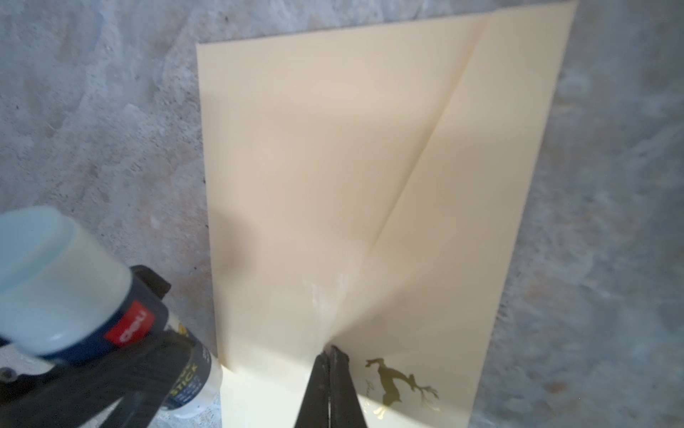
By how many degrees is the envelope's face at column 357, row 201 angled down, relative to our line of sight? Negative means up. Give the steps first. Normal (right, down, forward): (-0.27, 0.17, -0.95)
Result: 7
